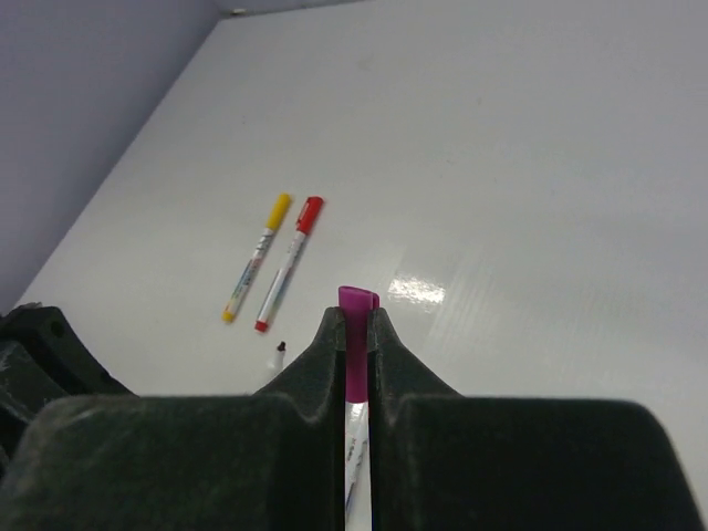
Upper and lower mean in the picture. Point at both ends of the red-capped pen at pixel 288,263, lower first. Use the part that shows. 259,331 and 317,196
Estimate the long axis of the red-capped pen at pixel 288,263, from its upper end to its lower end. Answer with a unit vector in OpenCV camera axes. [-0.33, 0.89, -0.32]
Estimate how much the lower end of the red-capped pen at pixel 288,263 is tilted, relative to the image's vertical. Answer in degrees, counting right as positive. -23
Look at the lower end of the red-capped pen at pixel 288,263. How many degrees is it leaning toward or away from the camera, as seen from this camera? Toward the camera by 16°.
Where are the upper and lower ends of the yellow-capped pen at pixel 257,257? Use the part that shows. 287,194 and 226,321
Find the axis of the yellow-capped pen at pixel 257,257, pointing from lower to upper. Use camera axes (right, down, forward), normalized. [0.35, -0.88, 0.33]
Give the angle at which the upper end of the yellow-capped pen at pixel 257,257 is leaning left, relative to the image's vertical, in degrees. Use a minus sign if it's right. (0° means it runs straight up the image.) -26
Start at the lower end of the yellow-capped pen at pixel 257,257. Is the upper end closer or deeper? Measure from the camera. Deeper.
